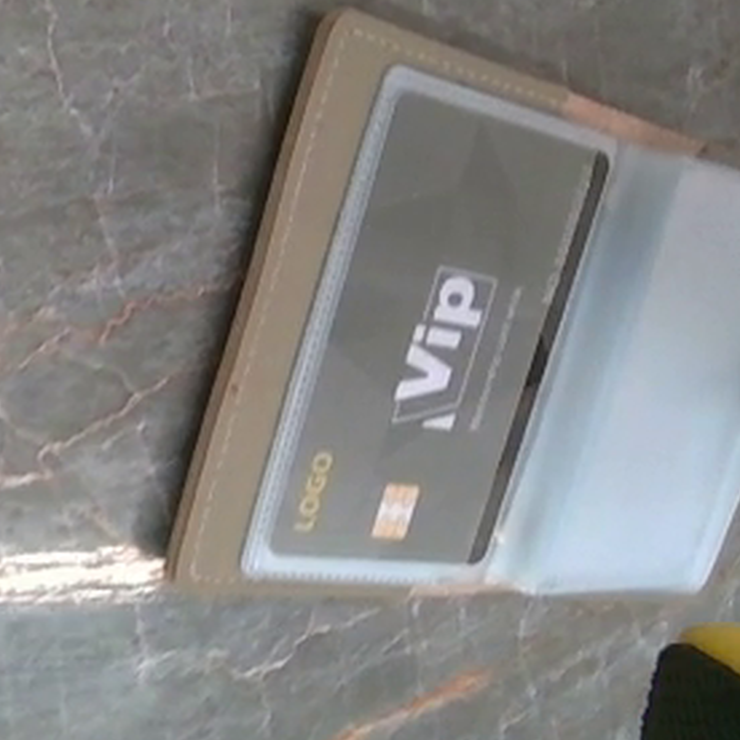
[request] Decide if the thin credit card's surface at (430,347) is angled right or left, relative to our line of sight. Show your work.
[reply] Normal (right, down, forward): (0.59, 0.30, -0.75)
Result: right
